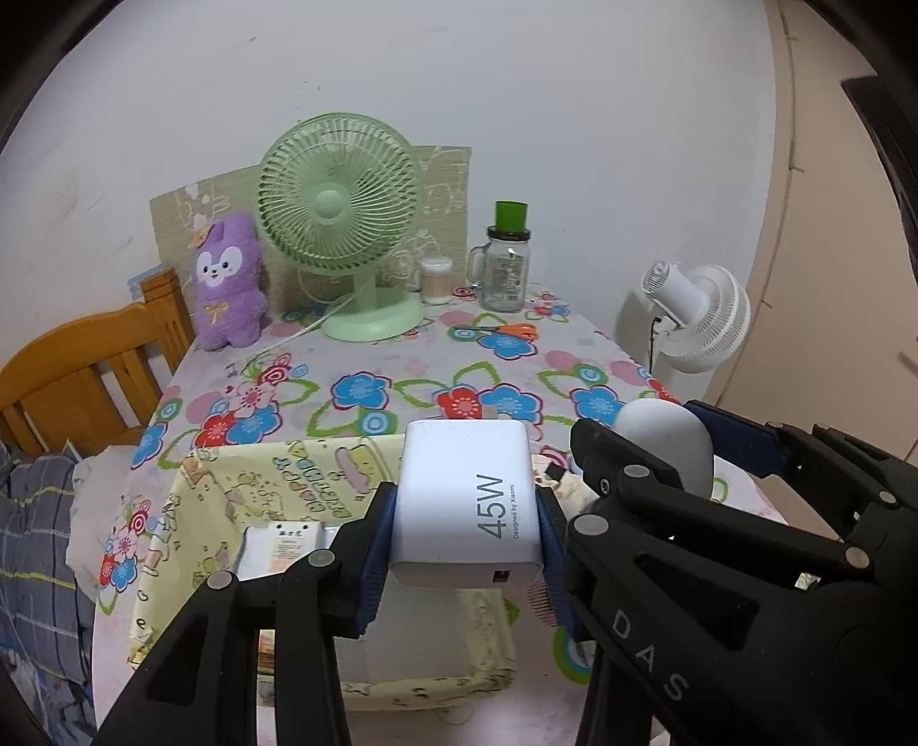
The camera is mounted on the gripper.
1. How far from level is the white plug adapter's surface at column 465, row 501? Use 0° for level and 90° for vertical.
6 deg.
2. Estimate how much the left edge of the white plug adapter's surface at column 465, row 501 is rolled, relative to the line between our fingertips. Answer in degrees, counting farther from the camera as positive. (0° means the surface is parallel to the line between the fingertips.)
2
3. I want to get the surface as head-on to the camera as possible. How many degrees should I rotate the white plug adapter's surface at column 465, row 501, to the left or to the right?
Turn it right by 1 deg.
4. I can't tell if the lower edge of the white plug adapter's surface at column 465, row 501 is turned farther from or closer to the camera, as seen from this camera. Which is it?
Closer.
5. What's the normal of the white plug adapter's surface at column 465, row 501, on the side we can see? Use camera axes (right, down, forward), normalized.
(-0.03, -0.77, -0.64)
